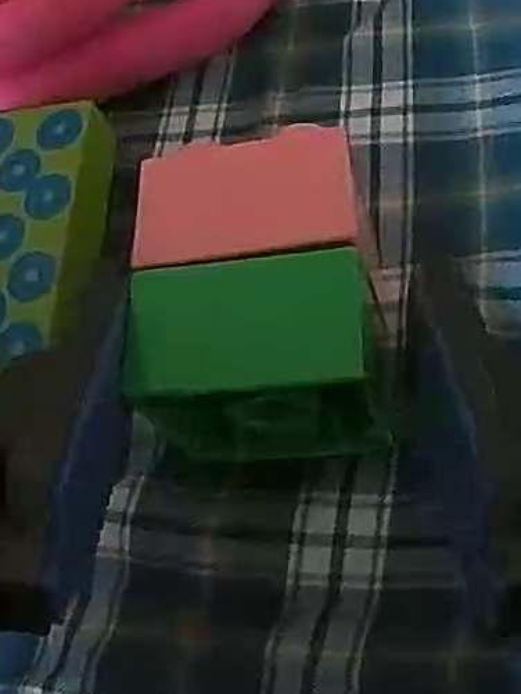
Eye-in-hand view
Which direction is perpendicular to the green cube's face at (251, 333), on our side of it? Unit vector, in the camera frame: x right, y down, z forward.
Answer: (-0.25, -0.41, -0.88)
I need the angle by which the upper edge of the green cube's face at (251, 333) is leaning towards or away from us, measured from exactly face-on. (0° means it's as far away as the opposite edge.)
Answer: Away by 26°
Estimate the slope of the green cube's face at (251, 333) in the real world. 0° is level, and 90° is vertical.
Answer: 2°
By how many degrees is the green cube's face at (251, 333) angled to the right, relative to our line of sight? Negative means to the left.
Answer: -16
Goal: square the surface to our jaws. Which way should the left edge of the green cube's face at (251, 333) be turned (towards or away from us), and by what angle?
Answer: Turn it towards us by 13°
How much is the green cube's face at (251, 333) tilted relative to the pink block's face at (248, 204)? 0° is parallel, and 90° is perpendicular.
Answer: 2°
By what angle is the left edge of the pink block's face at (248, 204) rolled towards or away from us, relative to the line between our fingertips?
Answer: Away by 12°
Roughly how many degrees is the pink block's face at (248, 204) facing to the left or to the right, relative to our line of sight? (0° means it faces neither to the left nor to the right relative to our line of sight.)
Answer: Left by 16°
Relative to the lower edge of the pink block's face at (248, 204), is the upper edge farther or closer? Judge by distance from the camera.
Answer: Farther
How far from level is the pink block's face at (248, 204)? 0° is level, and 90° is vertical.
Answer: 4°
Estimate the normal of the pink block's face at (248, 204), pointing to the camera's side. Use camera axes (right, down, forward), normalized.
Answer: (-0.22, -0.43, -0.88)
